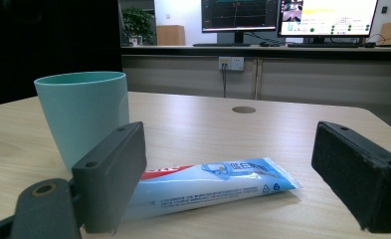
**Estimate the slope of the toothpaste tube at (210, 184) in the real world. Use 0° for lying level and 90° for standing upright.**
5 degrees

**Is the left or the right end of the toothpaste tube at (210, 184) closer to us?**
Left

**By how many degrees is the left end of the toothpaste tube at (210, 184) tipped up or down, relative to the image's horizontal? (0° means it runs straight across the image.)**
9 degrees down

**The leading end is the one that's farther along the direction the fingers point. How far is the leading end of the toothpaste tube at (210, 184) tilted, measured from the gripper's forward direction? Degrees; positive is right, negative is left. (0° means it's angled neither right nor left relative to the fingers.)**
70

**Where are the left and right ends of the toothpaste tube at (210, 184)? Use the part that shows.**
(122, 197) and (297, 171)

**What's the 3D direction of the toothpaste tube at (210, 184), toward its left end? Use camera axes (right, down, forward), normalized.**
[-0.96, 0.04, -0.28]

